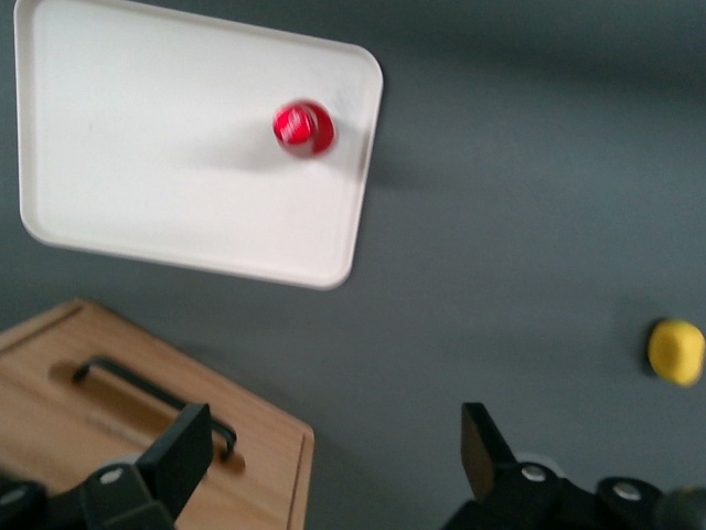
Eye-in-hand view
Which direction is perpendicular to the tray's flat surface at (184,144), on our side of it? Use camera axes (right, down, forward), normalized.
(0.01, 0.25, -0.97)

